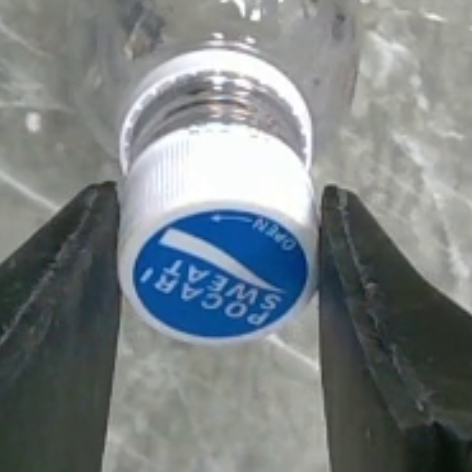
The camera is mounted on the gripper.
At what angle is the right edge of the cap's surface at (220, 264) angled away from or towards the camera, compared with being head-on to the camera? away by 1 deg
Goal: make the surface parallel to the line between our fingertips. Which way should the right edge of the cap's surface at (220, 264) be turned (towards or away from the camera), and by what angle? turn it towards the camera by 3 deg
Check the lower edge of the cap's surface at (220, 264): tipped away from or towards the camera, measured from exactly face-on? away
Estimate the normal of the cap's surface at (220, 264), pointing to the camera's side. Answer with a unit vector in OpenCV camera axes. x=0.03, y=0.57, z=-0.82
